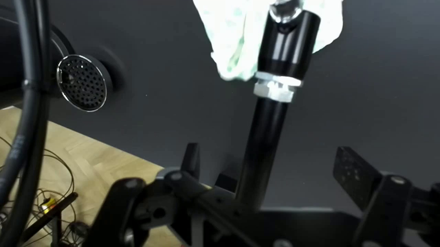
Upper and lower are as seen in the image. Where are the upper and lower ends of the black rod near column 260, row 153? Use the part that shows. column 273, row 99 and column 247, row 207
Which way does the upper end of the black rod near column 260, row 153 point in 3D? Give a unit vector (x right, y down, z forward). [0.18, -0.95, -0.27]
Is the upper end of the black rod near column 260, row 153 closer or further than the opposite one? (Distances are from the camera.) closer
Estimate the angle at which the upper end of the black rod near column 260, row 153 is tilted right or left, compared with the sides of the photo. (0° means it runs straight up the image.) right by 14°
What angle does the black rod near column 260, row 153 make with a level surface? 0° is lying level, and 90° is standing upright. 11°
